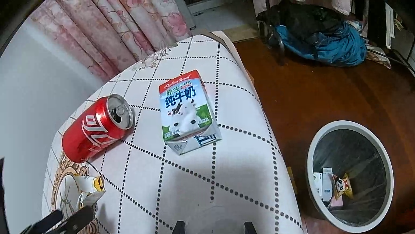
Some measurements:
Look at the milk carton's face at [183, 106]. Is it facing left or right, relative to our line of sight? Left
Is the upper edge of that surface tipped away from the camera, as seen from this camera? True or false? True
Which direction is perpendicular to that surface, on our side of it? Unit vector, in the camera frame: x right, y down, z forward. x=-0.30, y=-0.58, z=-0.76
